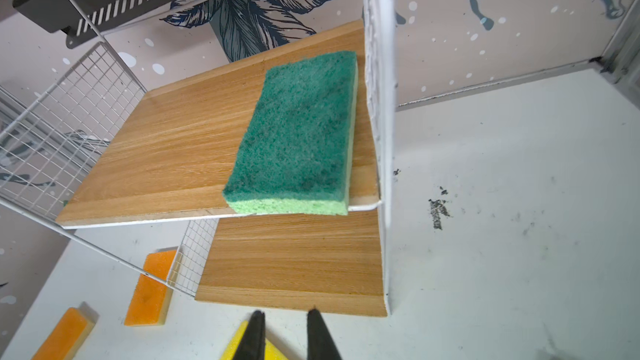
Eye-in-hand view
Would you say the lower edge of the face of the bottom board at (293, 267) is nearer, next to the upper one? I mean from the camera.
yes
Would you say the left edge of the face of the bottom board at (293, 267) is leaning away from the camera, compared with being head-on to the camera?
yes
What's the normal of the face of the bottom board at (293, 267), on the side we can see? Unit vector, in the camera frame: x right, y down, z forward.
(-0.22, -0.60, -0.77)
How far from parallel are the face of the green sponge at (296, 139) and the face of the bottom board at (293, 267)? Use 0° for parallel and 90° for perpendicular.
2°
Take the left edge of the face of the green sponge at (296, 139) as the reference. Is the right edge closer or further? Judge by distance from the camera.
closer
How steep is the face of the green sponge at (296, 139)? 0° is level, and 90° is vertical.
2°
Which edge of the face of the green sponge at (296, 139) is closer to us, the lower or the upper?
the lower edge
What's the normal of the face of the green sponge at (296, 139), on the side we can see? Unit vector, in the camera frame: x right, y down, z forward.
(-0.25, -0.57, -0.79)
